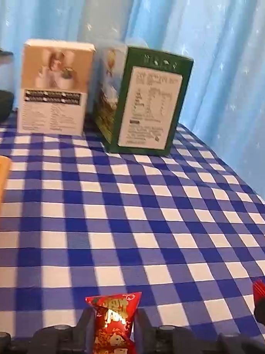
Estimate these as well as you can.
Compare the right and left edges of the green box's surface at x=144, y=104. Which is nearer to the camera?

the left edge

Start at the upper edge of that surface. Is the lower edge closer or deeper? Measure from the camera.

deeper

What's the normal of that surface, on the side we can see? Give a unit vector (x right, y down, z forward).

(0.29, 0.50, -0.81)

